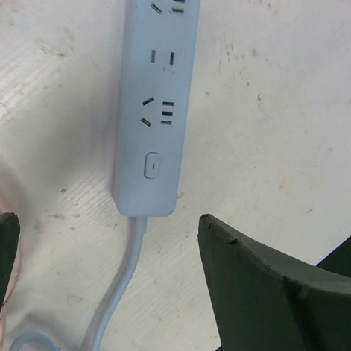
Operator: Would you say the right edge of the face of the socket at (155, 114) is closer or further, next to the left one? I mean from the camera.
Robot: Further
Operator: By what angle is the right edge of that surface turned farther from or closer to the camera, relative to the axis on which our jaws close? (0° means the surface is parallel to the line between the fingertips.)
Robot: 12 deg farther from the camera
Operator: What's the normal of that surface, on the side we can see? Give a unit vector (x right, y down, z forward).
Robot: (0.35, 0.24, -0.91)
